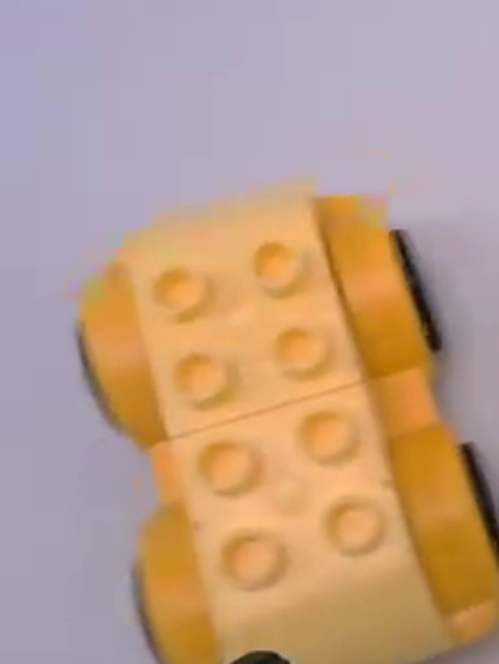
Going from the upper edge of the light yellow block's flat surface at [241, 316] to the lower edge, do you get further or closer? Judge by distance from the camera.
Closer.
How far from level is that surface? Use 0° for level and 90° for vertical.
1 degree.
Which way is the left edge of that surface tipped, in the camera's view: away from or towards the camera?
Away.
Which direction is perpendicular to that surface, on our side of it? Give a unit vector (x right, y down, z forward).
[-0.28, -0.31, -0.91]
